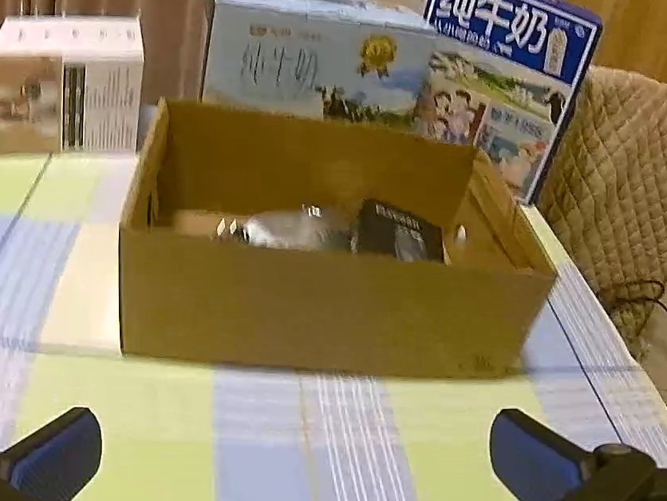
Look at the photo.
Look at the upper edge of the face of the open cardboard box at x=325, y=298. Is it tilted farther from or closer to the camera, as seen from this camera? closer
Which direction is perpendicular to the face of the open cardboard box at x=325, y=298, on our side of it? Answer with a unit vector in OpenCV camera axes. x=0.11, y=0.62, z=-0.77
